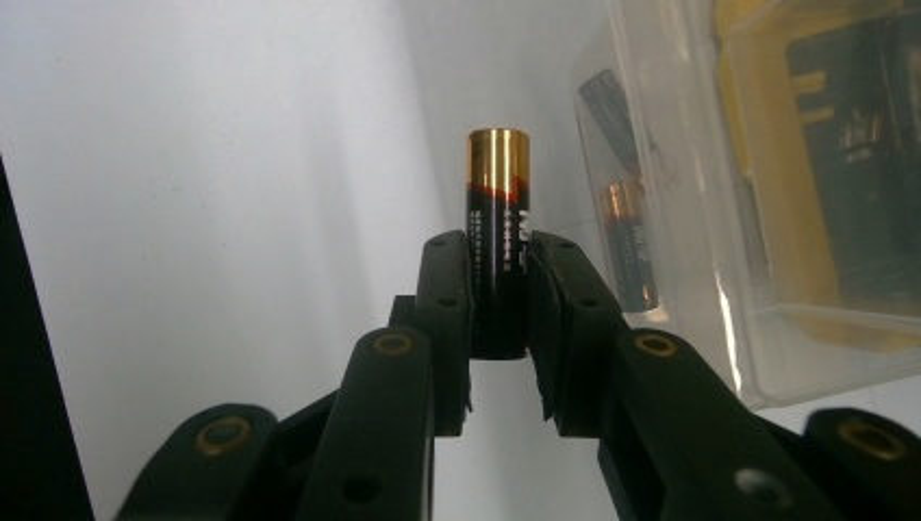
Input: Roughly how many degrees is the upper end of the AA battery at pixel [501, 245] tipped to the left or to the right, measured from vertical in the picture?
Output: 0°.
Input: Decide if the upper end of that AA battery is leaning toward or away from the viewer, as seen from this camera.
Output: Toward.
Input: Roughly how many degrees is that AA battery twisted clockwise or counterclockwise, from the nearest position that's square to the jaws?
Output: CCW by 1°.
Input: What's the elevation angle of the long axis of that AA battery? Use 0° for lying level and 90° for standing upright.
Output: 9°.
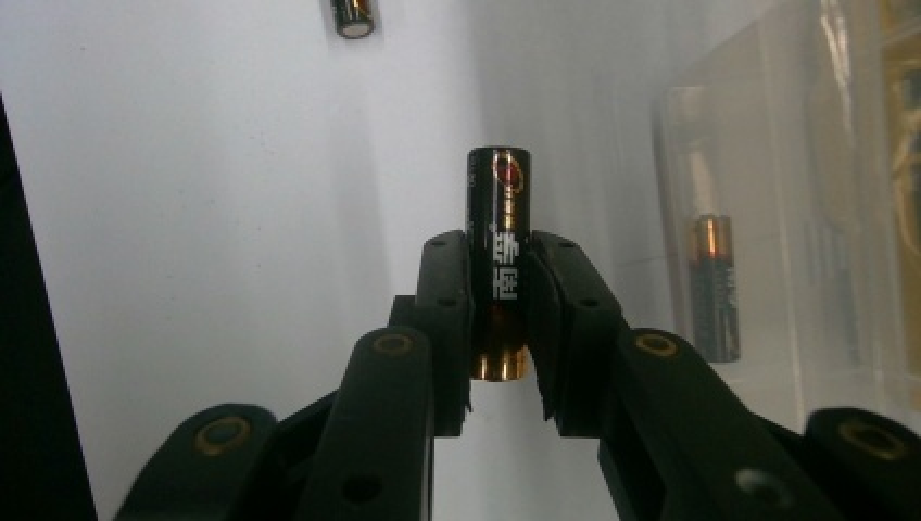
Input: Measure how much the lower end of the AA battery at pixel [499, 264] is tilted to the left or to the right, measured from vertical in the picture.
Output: Left by 1°.
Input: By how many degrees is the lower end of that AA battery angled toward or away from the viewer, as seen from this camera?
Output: Away by 4°.
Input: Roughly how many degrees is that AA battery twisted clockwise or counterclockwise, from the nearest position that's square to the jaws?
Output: 0°.
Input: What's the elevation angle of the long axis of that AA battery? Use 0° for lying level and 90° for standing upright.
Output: 1°.
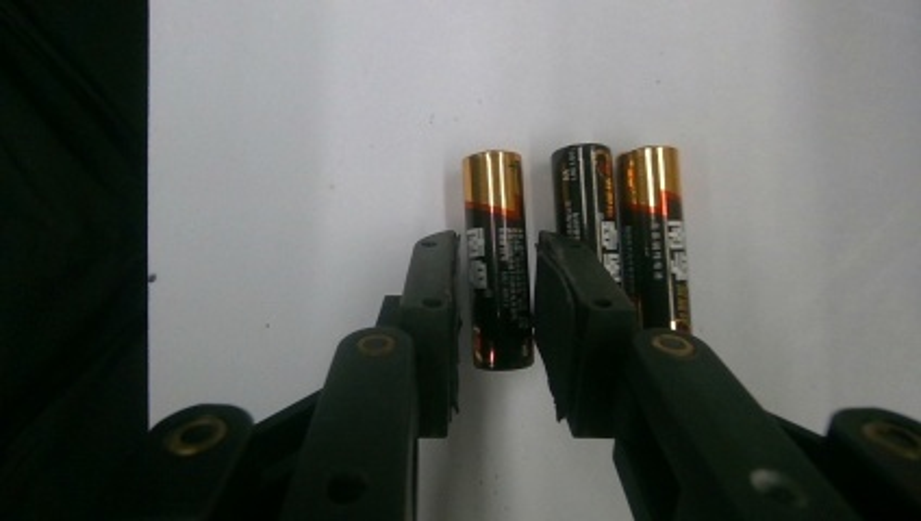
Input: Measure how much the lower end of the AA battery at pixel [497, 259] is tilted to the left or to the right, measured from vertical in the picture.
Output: Right by 5°.
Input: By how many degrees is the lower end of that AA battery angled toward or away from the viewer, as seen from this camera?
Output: Toward by 2°.
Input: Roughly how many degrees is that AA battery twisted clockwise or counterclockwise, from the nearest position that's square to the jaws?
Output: CCW by 5°.
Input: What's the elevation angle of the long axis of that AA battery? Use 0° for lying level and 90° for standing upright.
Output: 0°.
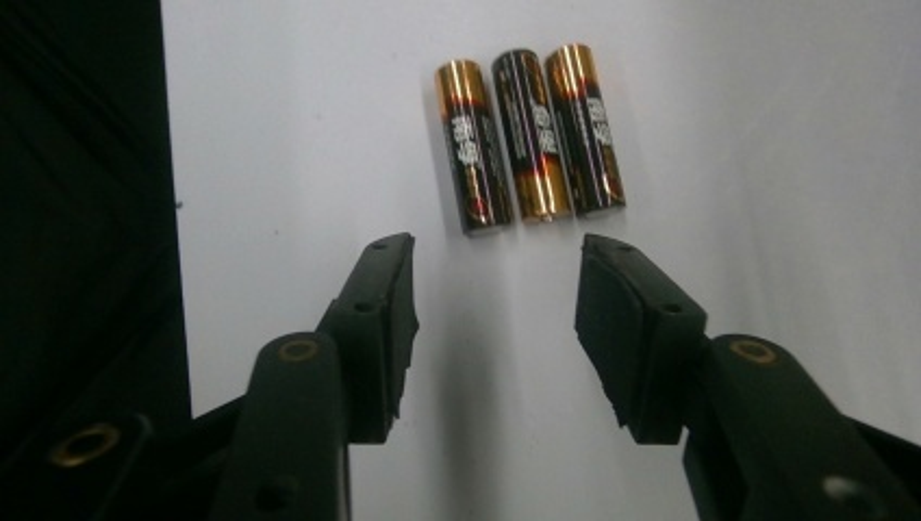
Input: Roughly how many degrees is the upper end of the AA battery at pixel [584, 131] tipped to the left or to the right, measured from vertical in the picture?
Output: Left by 11°.
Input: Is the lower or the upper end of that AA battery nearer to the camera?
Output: Lower.
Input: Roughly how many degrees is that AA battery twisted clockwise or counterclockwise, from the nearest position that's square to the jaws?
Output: CCW by 9°.
